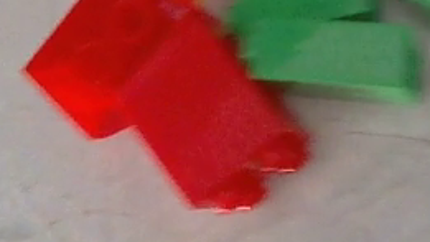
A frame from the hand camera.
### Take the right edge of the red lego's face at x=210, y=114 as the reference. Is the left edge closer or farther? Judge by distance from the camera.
Farther

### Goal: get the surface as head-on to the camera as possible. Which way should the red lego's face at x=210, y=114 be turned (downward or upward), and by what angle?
Turn it down by 5 degrees

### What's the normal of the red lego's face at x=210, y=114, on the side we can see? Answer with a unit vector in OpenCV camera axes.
(-0.37, -0.08, -0.93)

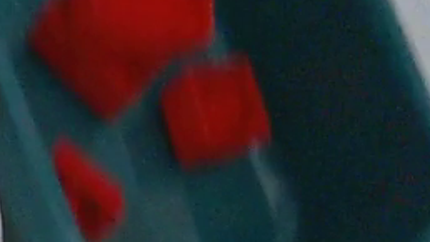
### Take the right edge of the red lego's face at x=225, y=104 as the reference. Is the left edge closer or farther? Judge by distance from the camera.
Closer

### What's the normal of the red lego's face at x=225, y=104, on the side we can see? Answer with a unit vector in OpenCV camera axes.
(0.53, -0.37, -0.76)

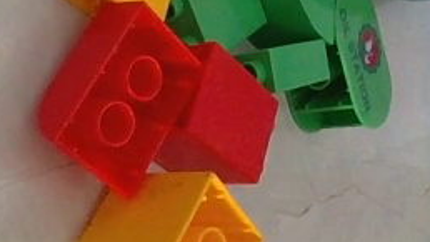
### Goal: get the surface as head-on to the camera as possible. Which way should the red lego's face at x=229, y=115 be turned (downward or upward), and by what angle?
Turn it down by 5 degrees

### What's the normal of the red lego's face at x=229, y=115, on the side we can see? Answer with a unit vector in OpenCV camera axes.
(0.77, -0.06, -0.64)

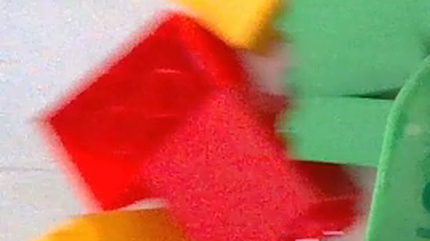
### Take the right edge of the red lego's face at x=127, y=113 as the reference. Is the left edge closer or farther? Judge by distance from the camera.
Farther

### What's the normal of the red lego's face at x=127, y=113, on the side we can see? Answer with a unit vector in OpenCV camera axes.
(-0.57, -0.05, -0.82)

